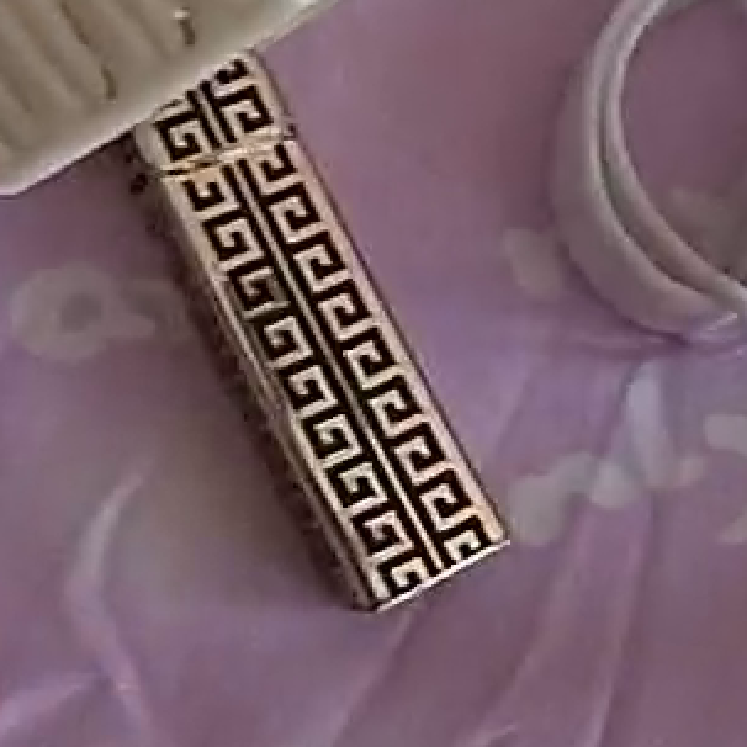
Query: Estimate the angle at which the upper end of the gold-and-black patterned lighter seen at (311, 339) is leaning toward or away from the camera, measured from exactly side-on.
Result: 0°
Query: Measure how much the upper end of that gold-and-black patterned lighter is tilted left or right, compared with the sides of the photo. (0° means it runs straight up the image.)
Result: left by 27°
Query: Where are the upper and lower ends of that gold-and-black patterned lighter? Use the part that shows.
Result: (187, 83) and (440, 588)
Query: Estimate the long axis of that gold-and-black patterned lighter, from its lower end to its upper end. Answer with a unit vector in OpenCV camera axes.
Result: [-0.44, -0.90, -0.04]
